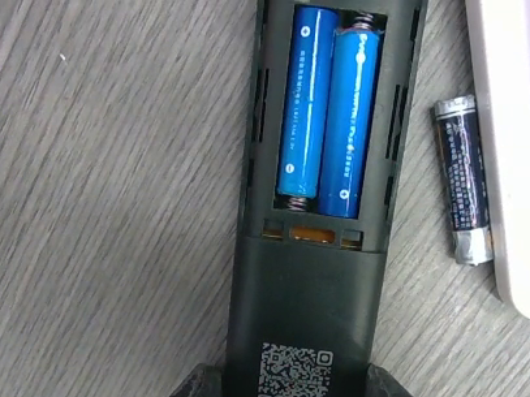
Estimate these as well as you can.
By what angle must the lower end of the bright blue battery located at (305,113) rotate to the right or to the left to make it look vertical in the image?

turn it 7 degrees to the right

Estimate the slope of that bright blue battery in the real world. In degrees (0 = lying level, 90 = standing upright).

4 degrees

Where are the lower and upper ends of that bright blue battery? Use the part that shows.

(294,206) and (318,8)

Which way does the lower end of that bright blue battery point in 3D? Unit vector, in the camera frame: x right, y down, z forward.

x=-0.12, y=0.99, z=-0.01

